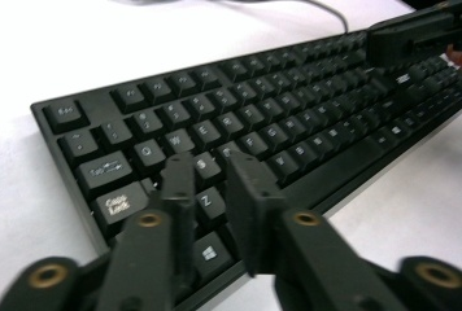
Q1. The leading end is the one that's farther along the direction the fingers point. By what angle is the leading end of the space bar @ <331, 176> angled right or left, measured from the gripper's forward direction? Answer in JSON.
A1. {"direction": "right", "degrees": 55}

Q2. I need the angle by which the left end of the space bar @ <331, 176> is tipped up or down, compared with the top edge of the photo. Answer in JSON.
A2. {"direction": "down", "degrees": 35}

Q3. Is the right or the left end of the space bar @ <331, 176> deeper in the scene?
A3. Right.

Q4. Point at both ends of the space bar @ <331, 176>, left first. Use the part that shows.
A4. <289, 204> and <377, 144>

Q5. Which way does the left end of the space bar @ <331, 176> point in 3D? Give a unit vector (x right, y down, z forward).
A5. [-0.72, 0.35, -0.60]

